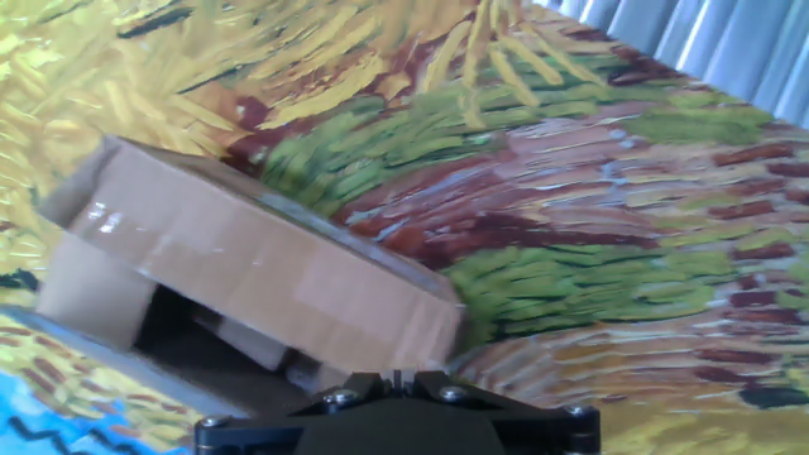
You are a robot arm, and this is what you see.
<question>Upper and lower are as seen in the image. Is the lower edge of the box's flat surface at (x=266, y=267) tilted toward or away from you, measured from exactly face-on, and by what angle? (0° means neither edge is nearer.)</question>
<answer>toward by 27°</answer>
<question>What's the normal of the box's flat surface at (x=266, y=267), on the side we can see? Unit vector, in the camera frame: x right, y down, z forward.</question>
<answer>(0.21, -0.51, -0.83)</answer>
